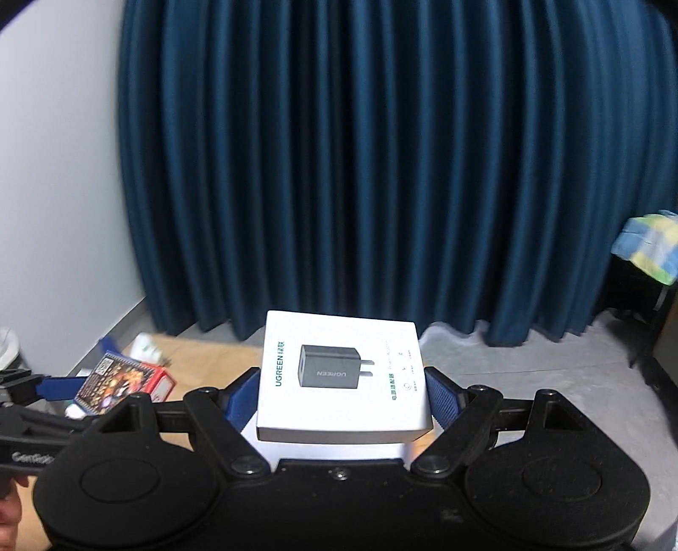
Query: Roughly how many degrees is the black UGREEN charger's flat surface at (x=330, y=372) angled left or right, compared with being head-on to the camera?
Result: 8 degrees right.
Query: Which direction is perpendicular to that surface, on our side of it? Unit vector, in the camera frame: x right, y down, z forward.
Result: [0.15, 0.00, -0.99]
